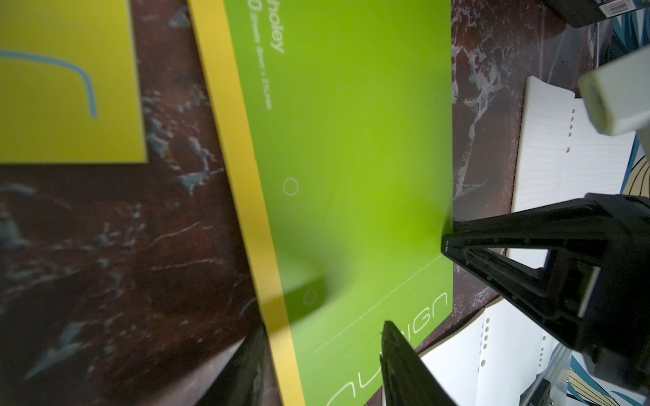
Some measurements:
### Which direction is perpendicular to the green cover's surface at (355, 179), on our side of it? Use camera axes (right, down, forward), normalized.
x=0.55, y=0.13, z=-0.82

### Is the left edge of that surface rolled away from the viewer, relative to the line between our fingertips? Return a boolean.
False

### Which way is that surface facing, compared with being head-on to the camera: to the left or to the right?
Right

